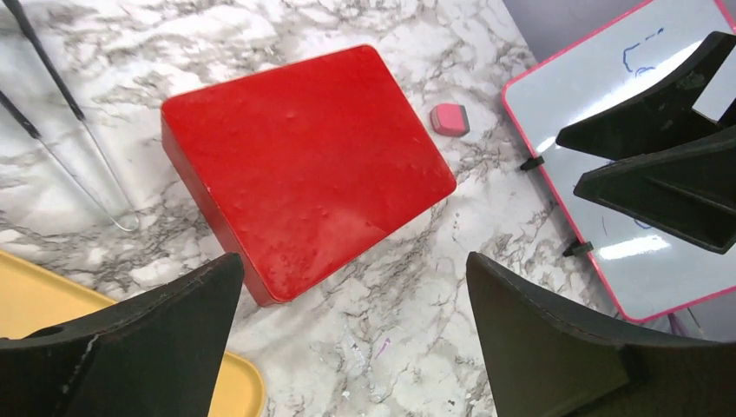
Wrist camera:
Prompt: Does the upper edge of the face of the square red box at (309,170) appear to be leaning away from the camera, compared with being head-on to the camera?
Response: Yes.

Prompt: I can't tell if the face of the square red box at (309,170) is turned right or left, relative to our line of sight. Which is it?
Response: Right.

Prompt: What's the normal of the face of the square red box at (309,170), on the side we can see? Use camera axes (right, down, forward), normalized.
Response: (0.43, -0.29, -0.85)

